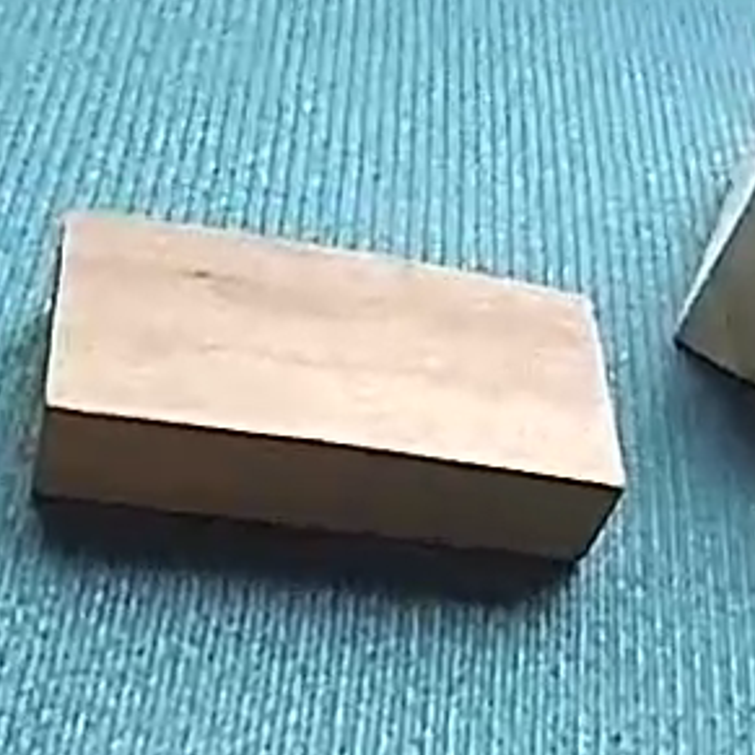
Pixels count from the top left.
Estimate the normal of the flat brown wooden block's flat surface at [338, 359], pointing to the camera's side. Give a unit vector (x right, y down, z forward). x=0.28, y=-0.64, z=-0.71
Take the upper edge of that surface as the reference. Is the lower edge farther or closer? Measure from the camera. Closer.
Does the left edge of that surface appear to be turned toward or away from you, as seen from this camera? Toward.
